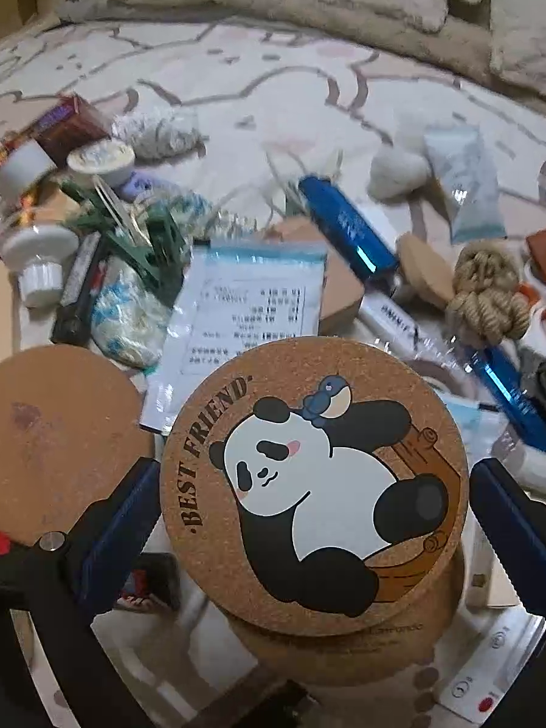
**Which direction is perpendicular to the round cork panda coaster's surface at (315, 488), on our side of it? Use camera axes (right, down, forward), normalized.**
[-0.07, -0.29, -0.96]

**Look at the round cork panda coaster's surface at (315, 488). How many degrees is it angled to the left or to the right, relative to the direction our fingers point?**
3° to the right

